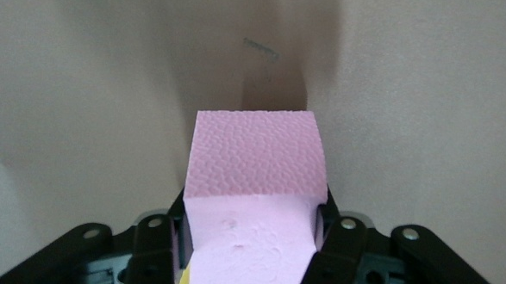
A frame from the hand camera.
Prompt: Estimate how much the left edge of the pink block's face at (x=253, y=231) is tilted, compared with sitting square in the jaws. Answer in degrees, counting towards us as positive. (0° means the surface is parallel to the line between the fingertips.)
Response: 5

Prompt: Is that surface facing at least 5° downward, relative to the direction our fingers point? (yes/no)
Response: yes

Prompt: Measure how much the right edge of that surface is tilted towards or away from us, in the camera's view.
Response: away by 3°

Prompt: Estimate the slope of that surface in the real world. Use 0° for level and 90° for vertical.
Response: 9°

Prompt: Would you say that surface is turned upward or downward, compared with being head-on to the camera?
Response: down

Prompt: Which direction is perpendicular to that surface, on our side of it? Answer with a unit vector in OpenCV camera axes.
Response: x=0.02, y=0.57, z=-0.82

